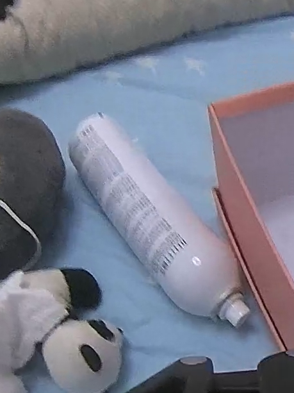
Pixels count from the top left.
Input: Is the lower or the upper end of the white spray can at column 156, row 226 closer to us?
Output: Lower
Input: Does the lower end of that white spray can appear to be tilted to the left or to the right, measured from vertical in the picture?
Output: Right
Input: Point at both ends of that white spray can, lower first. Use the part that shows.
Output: column 241, row 323 and column 81, row 122
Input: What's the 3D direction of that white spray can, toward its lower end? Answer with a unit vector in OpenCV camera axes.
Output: [0.53, 0.61, -0.59]
